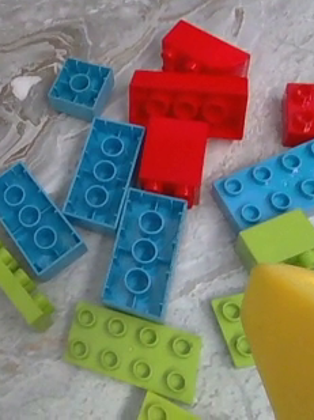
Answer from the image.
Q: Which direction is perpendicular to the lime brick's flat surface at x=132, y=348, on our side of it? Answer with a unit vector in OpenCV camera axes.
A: (-0.06, -0.29, -0.95)
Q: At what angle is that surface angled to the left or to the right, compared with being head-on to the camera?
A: left by 6 degrees
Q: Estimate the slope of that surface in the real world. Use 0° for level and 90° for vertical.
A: 2 degrees
